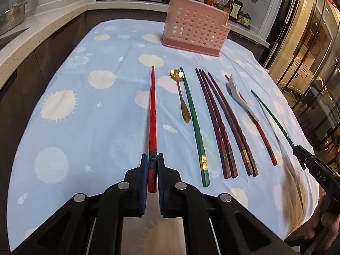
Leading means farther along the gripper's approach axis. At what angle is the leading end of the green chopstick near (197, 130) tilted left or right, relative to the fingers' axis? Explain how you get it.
Ends: upper (183, 75); lower (207, 186)
Axis, lower to upper (right, down, forward): [-0.08, -0.82, 0.57]
Fingers: [-0.13, -0.31, 0.94]
Result: 0 degrees.
